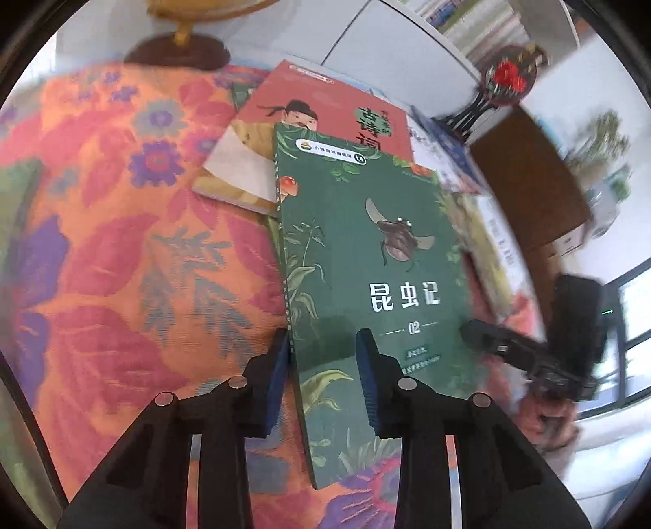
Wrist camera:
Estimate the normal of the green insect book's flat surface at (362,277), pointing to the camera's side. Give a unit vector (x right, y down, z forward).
[0.45, -0.29, -0.84]
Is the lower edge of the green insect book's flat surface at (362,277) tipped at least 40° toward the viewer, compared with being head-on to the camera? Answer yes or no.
No.
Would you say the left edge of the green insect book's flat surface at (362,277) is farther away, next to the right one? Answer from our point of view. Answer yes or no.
No.
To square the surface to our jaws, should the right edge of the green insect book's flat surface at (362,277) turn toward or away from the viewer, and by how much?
Turn it toward the viewer by 26°.
